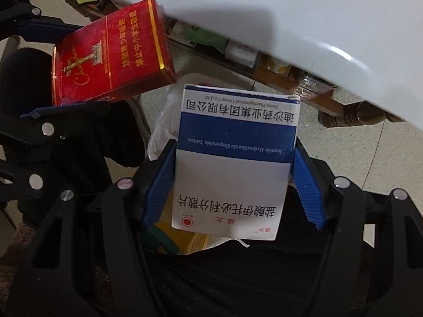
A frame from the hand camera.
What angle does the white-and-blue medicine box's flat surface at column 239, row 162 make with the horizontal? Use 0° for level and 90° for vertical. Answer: 4°.
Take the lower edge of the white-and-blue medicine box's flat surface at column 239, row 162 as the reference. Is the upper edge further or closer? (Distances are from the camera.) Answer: Closer.
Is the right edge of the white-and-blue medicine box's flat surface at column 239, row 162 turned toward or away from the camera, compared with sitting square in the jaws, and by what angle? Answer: 0°.
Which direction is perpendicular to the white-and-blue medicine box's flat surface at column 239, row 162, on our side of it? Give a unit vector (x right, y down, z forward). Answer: (-0.10, 0.20, -0.97)
